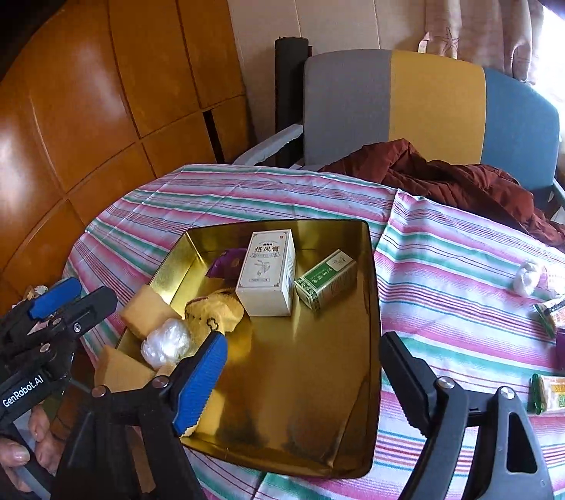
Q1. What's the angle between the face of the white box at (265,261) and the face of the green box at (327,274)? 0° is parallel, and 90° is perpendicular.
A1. 4 degrees

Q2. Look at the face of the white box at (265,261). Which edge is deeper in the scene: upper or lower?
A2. Upper

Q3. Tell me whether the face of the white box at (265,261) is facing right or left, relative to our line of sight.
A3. Left

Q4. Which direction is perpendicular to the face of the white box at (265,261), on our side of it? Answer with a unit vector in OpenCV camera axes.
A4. x=-0.17, y=-0.72, z=-0.67

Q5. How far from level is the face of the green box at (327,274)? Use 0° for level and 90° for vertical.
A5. 3 degrees

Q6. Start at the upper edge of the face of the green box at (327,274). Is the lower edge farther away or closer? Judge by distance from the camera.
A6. Closer

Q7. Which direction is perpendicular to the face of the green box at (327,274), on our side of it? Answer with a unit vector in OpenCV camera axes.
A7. x=-0.23, y=-0.69, z=-0.68

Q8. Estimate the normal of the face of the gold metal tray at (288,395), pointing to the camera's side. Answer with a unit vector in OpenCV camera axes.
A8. x=-0.19, y=-0.72, z=-0.67

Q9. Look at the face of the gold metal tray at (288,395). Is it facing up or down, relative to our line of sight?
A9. Up

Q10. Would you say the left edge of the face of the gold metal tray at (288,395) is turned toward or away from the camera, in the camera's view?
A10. Away

